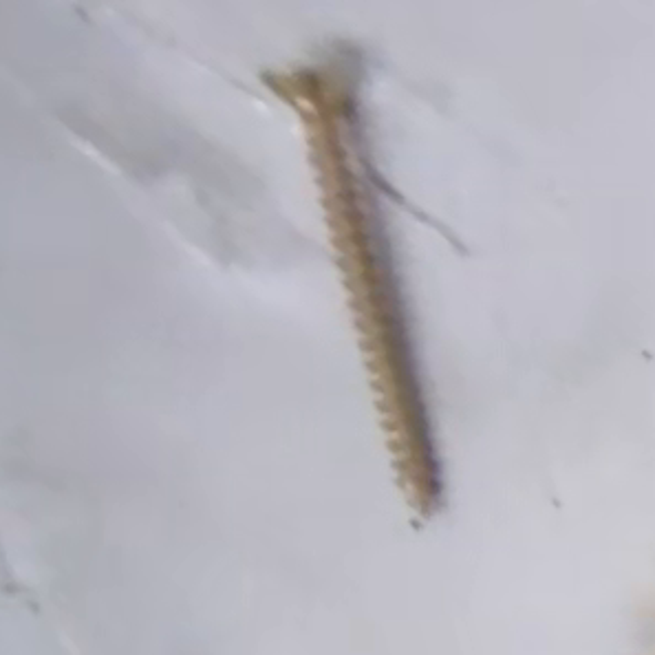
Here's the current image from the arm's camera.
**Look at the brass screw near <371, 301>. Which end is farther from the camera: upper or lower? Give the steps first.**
Ends: upper <309, 59>; lower <425, 517>
Axis, lower to upper (right, down, forward): (-0.07, -0.91, 0.41)
Result: Upper.

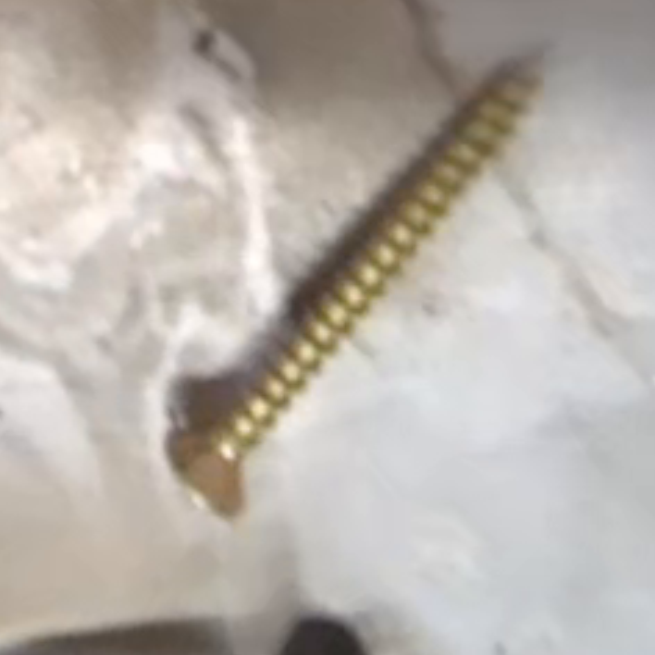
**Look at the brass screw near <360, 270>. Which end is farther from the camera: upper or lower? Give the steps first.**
Ends: upper <532, 63>; lower <183, 483>
Axis, lower to upper (right, down, forward): (0.63, -0.68, -0.38)
Result: Lower.

